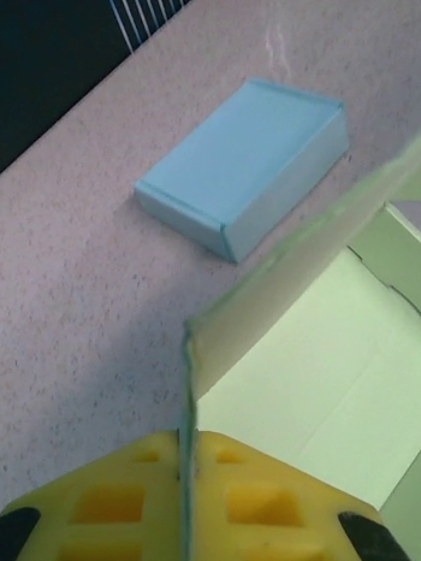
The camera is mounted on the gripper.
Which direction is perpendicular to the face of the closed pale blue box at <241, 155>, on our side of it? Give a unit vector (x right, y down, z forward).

x=-0.24, y=-0.55, z=-0.80

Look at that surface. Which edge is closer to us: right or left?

the right edge

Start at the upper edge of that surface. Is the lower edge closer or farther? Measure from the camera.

closer

